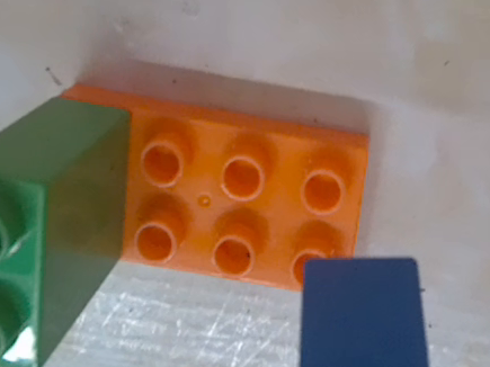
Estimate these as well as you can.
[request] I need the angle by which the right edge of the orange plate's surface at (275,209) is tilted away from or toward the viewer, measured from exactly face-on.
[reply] toward the viewer by 7 degrees
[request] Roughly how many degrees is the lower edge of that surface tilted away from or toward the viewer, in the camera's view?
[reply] away from the viewer by 18 degrees
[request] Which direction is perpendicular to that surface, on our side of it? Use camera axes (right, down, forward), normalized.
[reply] [-0.15, 0.28, -0.95]
